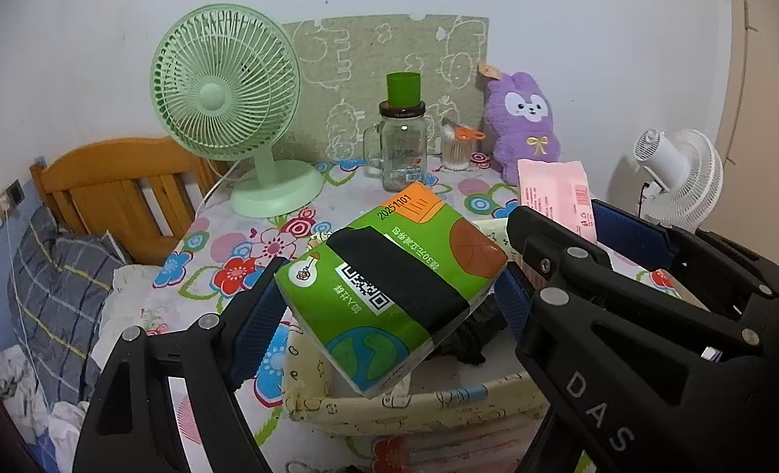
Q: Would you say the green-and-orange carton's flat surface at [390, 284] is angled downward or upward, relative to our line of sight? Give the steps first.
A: Normal (right, down, forward): [-0.02, -0.55, -0.84]
Result: up
